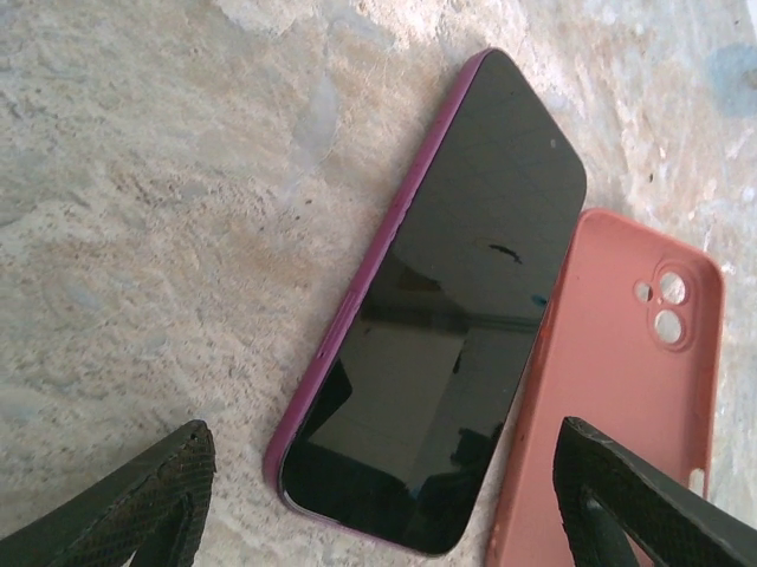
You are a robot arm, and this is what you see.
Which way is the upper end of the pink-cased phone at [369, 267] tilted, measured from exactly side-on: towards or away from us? Away.
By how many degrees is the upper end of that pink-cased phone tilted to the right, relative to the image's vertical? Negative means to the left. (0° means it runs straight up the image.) 27
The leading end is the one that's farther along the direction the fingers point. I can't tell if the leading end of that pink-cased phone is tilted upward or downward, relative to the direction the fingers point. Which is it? Up.
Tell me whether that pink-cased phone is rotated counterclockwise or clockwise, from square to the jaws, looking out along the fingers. CW.
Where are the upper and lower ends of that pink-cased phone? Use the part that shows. [481, 43] and [259, 485]
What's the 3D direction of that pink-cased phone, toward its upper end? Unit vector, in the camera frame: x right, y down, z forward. (0.42, -0.85, 0.31)
